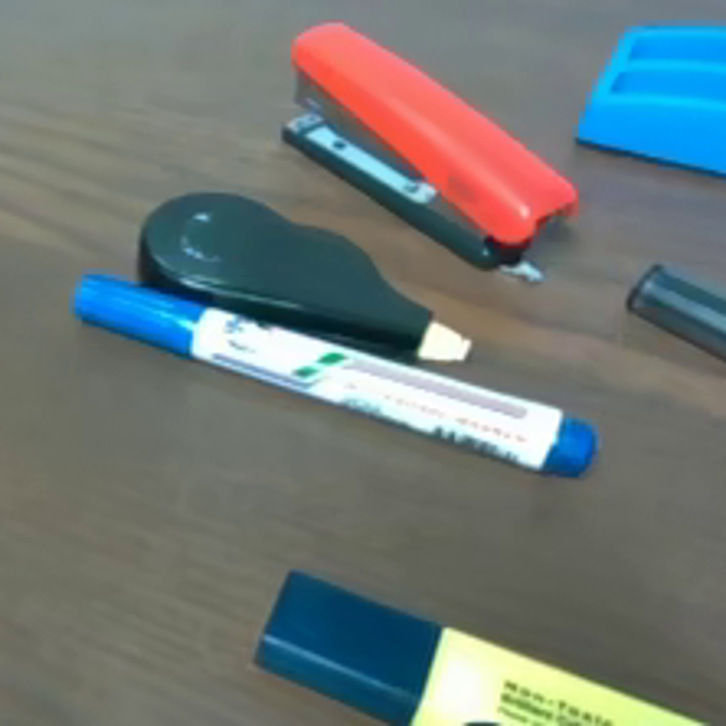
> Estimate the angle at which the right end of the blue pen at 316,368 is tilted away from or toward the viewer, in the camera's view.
toward the viewer by 7 degrees
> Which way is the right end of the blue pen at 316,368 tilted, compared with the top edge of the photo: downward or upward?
downward
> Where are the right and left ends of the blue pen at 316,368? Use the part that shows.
593,455 and 76,294
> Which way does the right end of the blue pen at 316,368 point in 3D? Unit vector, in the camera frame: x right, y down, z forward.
(0.95, 0.32, -0.08)
